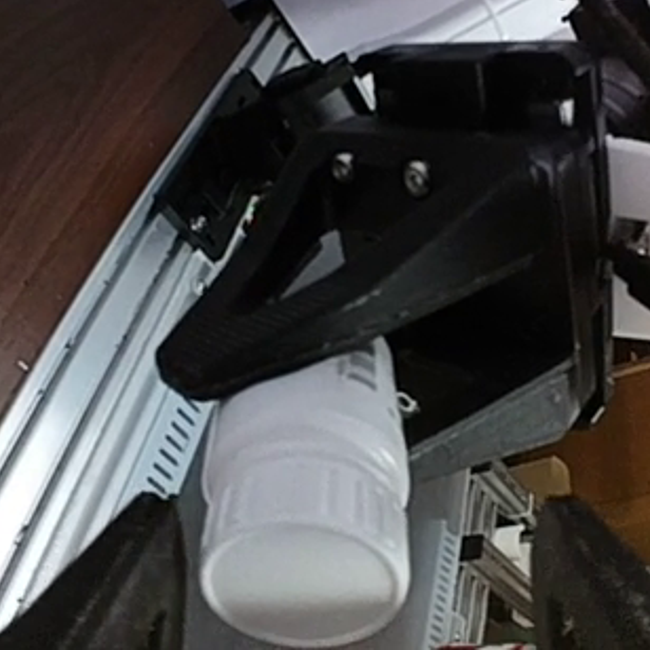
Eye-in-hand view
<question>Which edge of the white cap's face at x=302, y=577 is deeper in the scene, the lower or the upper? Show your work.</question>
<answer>Normal (right, down, forward): (-0.03, 0.41, -0.91)
Result: Lower.</answer>
